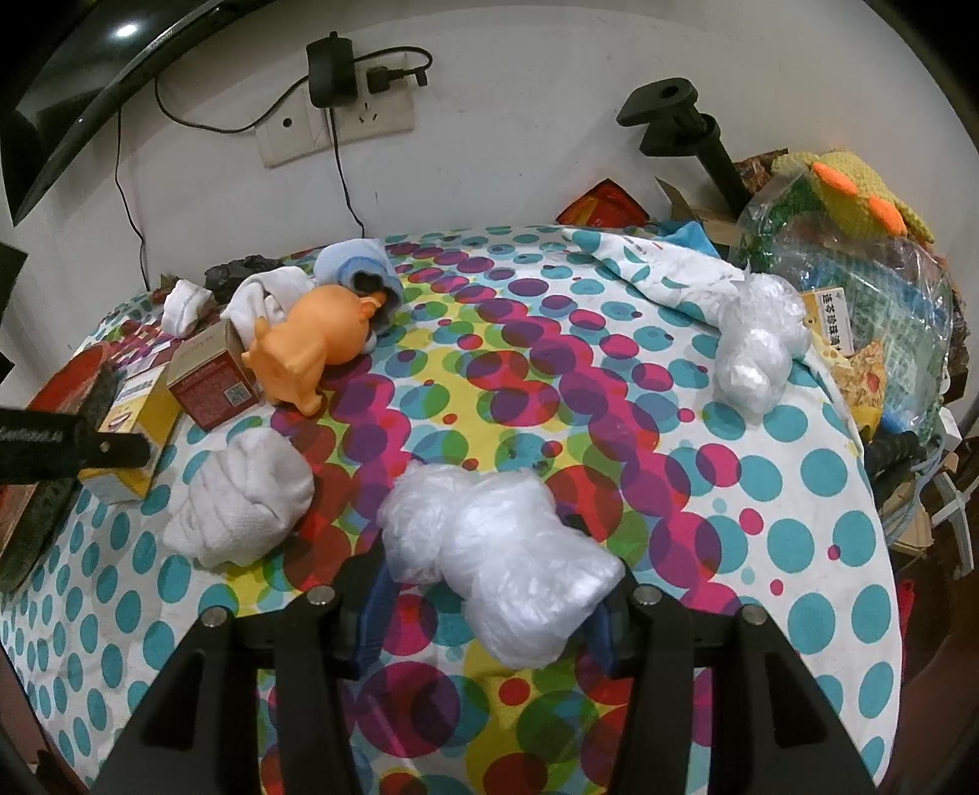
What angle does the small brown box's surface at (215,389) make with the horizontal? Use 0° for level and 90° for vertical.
87 degrees.
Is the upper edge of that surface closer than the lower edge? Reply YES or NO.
YES
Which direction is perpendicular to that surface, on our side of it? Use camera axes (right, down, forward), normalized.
(0.56, 0.58, -0.59)
